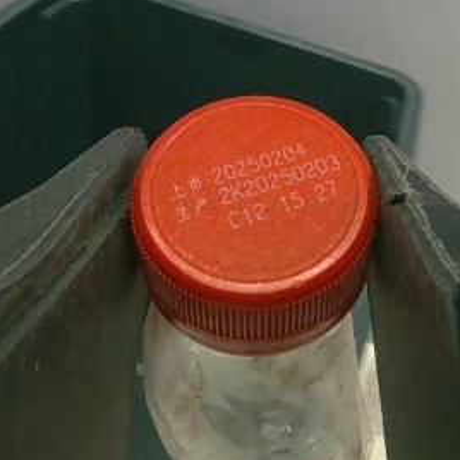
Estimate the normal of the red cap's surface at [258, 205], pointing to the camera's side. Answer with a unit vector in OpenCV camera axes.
(-0.06, -0.53, -0.85)
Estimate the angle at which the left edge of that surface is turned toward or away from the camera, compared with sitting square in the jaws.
0°
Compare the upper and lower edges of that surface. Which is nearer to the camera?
the lower edge
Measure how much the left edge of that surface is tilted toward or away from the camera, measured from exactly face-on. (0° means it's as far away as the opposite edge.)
away from the camera by 2°
